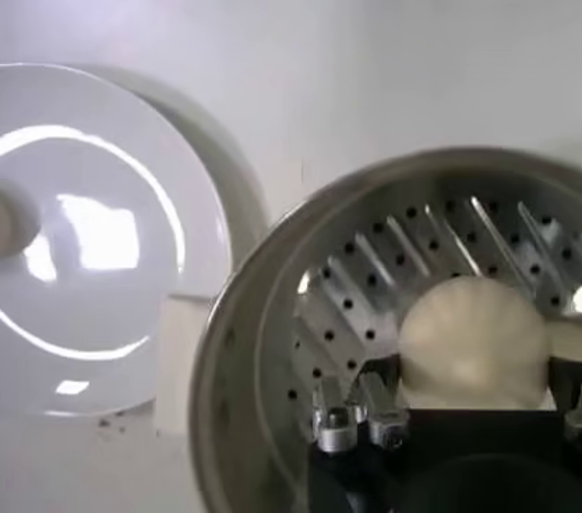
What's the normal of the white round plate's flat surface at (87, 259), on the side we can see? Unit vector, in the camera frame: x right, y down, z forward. [-0.33, 0.14, -0.93]
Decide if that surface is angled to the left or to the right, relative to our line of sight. to the left
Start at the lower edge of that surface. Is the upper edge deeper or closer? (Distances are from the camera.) closer
